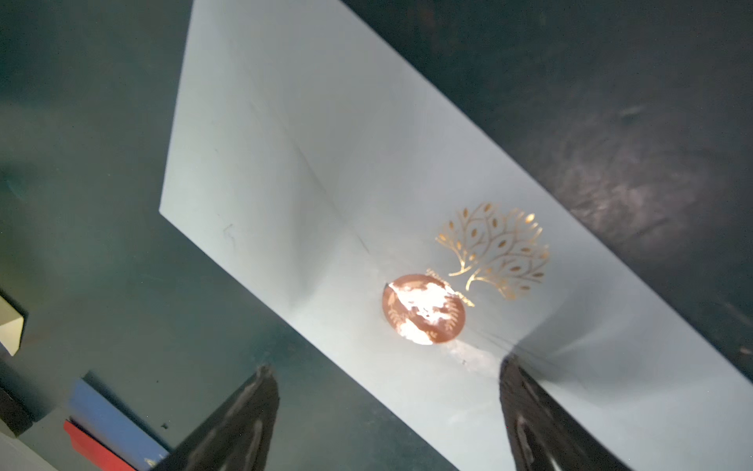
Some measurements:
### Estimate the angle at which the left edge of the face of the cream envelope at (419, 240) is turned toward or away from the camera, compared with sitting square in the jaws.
away by 17°

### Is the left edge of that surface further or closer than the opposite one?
further

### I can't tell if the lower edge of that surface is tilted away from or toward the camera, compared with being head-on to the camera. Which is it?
away

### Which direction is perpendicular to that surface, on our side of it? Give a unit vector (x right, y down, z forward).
[-0.33, 0.42, -0.85]

